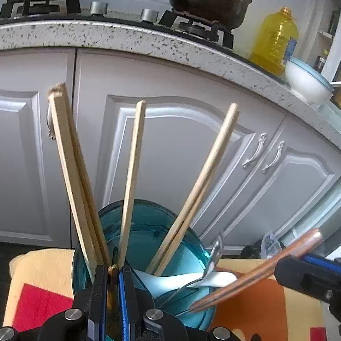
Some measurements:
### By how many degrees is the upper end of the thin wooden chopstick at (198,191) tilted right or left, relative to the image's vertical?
right by 26 degrees

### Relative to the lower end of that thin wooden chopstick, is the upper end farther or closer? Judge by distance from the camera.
closer

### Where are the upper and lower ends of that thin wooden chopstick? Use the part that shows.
(236,104) and (151,275)

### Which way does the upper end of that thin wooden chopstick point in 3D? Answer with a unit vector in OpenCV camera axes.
(0.38, -0.88, -0.27)

